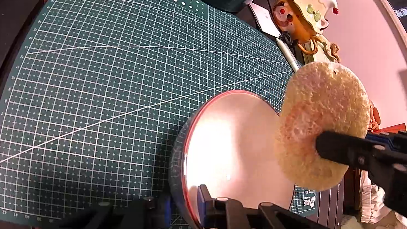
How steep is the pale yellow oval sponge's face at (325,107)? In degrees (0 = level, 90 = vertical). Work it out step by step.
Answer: Normal (right, down, forward): (-0.65, 0.25, -0.72)
Up: (0.57, -0.26, -0.78)
Result: 83°.
